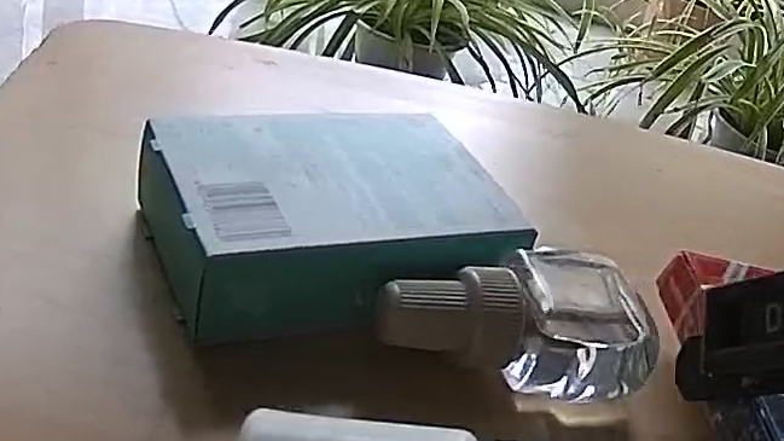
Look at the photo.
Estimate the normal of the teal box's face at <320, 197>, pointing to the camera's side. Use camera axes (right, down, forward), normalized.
[0.22, -0.81, -0.54]
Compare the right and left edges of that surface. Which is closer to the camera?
The left edge
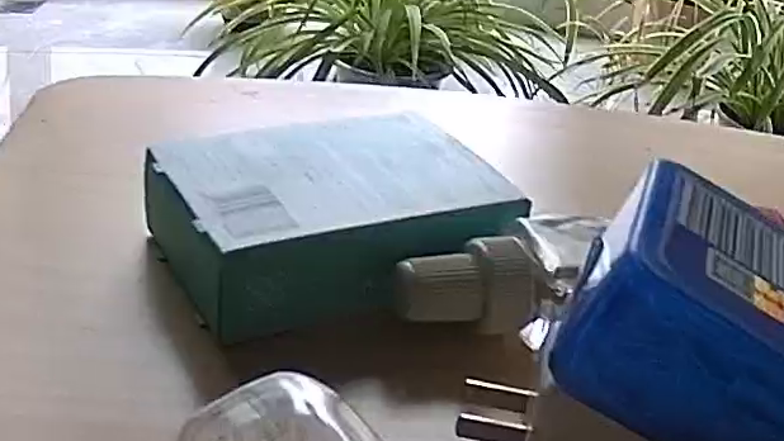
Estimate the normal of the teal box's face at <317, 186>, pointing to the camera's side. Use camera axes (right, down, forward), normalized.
[0.11, -0.87, -0.49]
